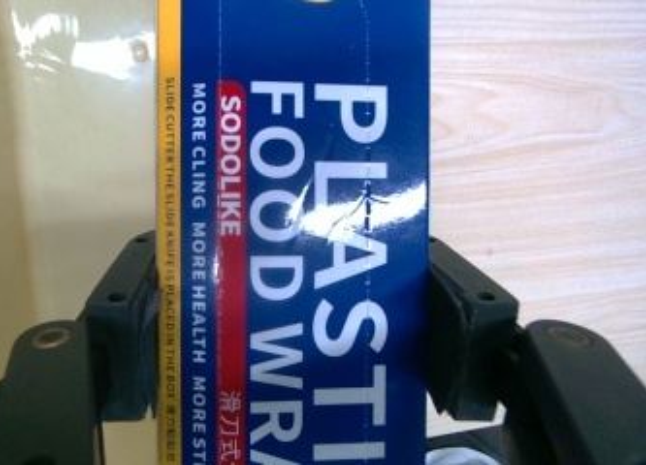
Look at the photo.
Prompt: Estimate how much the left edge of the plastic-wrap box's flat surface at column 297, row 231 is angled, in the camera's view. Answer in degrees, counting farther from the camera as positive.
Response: -12

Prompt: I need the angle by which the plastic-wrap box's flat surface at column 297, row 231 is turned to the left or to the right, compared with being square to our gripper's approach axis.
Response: 4° right.

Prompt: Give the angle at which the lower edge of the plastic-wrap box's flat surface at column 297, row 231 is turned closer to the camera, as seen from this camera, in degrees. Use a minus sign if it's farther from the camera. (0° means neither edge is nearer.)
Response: -2

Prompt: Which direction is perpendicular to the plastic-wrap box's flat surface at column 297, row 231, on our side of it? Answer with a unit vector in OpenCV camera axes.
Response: x=0.26, y=0.04, z=-0.96

